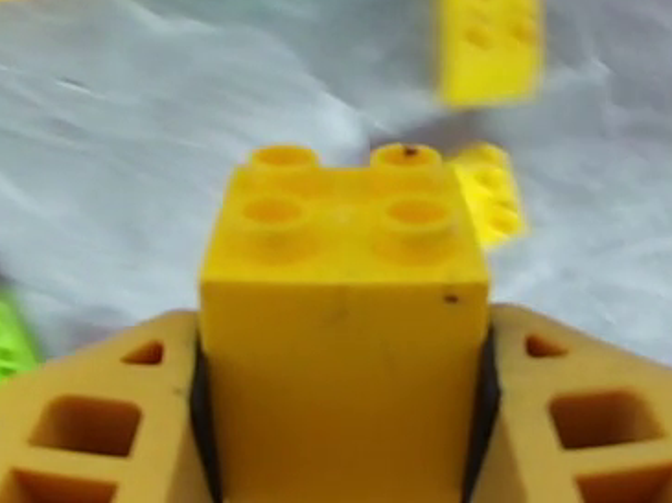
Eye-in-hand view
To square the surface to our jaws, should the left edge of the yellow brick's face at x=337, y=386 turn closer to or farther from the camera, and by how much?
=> turn it 1 degree farther from the camera
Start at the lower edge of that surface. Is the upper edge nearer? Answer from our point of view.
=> yes
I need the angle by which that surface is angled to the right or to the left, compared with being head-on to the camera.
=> 1 degree to the right
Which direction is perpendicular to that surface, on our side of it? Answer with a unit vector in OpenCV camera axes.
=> [0.01, 0.46, -0.89]
